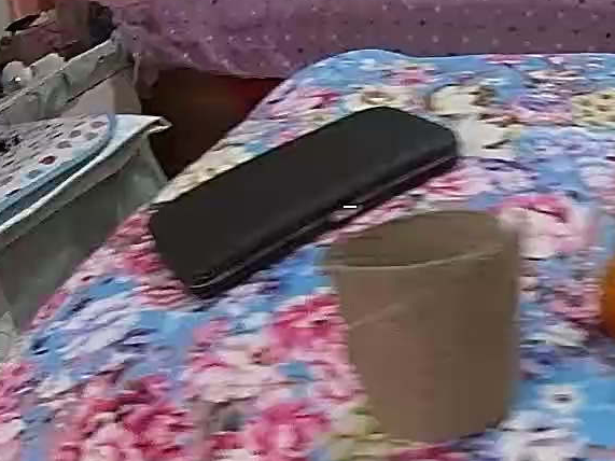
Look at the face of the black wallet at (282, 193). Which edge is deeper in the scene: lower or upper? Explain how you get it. Normal (right, down, forward): x=-0.21, y=-0.82, z=-0.52
Result: upper
